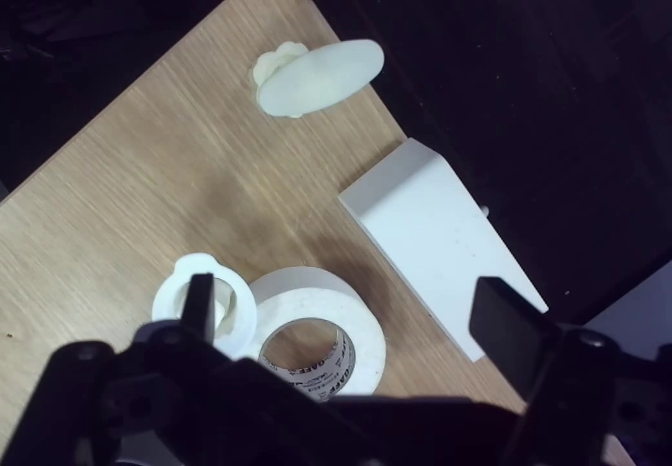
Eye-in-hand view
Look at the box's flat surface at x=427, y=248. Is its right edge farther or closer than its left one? farther
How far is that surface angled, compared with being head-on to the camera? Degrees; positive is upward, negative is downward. -20
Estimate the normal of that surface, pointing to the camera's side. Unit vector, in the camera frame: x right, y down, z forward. [0.24, 0.29, -0.93]
